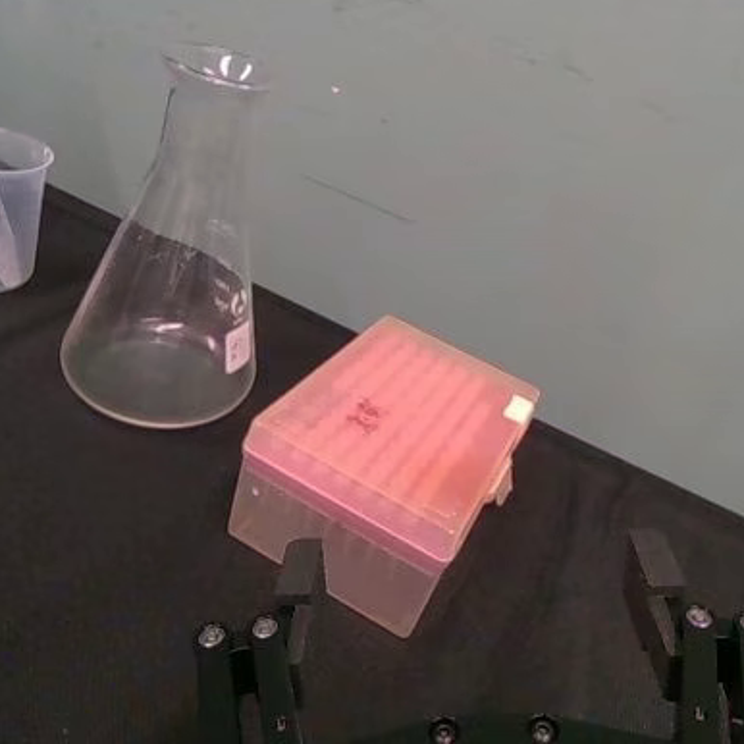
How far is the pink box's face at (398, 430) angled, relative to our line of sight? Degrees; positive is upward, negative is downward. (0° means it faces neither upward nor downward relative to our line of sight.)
50
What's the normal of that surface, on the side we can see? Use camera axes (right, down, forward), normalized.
(0.28, -0.78, -0.56)
